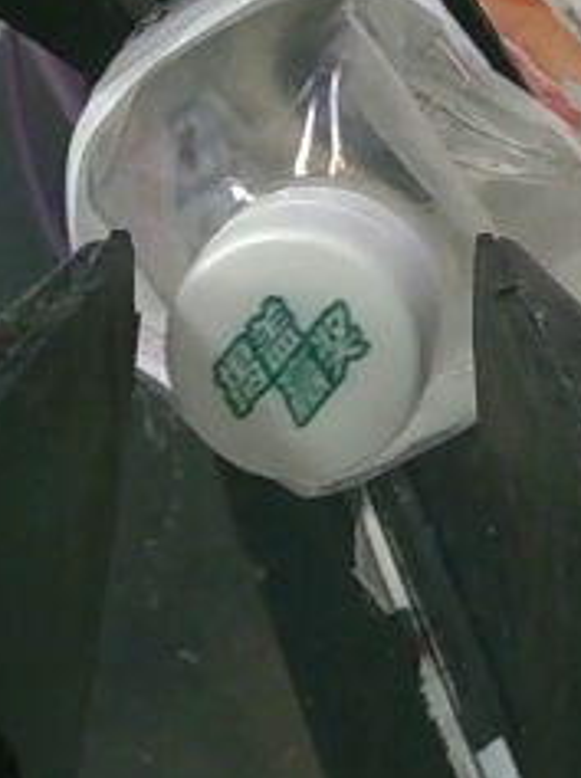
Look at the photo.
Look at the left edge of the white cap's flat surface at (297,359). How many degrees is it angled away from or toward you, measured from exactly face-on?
6° away from me

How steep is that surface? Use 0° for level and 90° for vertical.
34°

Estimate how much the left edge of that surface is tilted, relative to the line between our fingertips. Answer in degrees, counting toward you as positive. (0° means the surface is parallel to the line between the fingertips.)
-3

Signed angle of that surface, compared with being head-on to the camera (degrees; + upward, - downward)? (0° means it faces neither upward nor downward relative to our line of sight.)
-15

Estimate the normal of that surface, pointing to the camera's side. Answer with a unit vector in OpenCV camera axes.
(-0.11, 0.27, -0.96)

